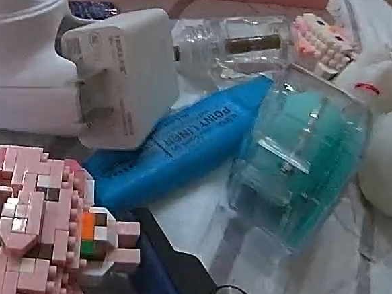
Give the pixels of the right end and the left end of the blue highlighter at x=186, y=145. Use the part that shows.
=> x=272, y=82 and x=97, y=204
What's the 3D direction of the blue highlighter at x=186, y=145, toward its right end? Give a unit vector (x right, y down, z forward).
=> [0.64, -0.44, 0.63]
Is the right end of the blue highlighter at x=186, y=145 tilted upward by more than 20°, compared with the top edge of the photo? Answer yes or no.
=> yes
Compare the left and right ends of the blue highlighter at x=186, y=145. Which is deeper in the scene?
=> the right end
